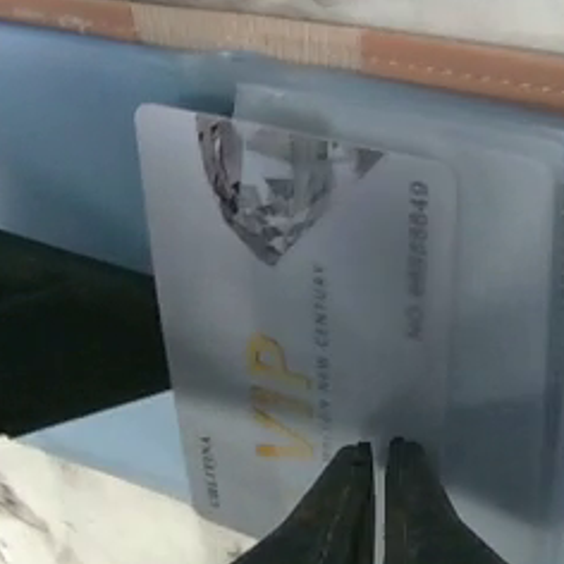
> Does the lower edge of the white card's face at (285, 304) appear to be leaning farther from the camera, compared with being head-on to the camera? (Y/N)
Y
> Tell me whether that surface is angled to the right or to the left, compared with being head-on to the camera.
left
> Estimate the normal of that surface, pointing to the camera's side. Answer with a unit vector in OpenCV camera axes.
[-0.54, 0.43, -0.73]
